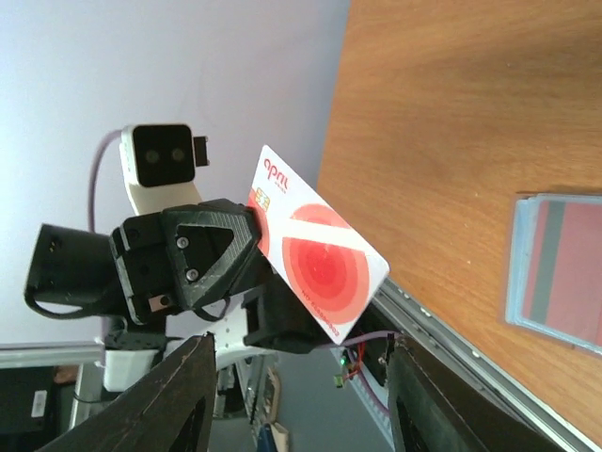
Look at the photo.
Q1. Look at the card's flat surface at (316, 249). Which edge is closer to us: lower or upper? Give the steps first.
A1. Normal (right, down, forward): (-0.76, 0.18, -0.62)
Result: The upper edge.

